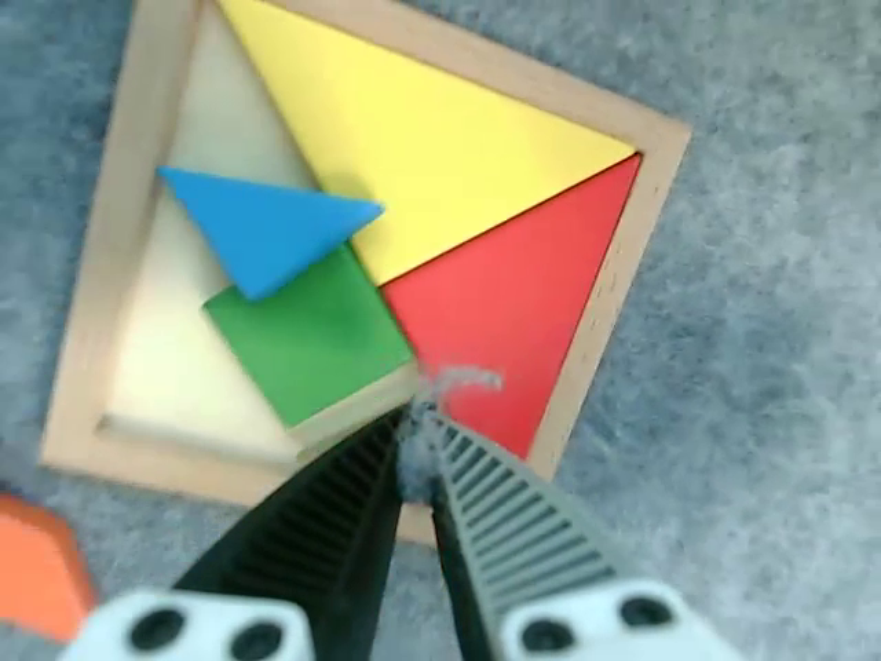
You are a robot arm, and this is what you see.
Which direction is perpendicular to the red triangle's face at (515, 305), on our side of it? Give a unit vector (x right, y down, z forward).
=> x=0.18, y=0.25, z=-0.95
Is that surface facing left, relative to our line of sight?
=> No
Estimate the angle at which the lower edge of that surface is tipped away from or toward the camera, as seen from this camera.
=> 13 degrees away
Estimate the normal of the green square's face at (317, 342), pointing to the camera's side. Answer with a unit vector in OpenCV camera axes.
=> x=0.15, y=0.25, z=-0.96
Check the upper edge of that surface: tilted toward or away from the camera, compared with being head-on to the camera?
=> Toward
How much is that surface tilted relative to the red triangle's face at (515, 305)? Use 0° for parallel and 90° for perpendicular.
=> 1 degree
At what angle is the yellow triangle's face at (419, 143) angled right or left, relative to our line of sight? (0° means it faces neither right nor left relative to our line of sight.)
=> 8 degrees right
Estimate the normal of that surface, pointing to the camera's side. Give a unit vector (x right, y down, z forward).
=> x=0.17, y=0.23, z=-0.96
